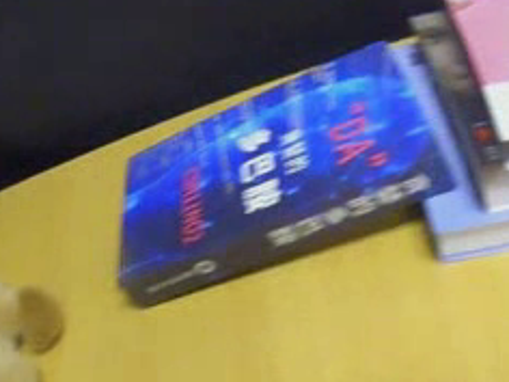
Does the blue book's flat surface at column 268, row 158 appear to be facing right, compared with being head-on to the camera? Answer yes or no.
no
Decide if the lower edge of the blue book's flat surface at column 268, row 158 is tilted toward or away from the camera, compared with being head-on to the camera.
toward
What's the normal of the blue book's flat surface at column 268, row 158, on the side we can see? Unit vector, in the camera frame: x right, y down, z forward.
(-0.50, -0.63, -0.59)
